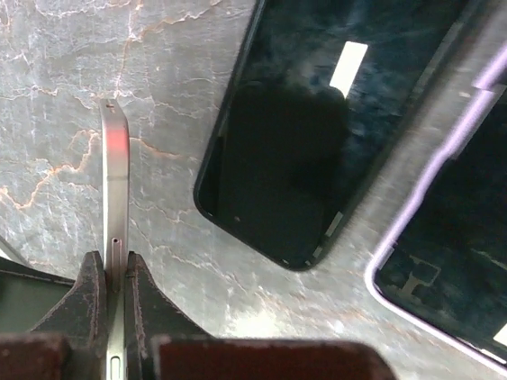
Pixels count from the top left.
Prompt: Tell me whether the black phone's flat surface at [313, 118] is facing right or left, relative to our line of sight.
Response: left

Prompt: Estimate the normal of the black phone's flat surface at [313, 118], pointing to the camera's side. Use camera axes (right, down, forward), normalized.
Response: [-0.45, 0.22, -0.86]

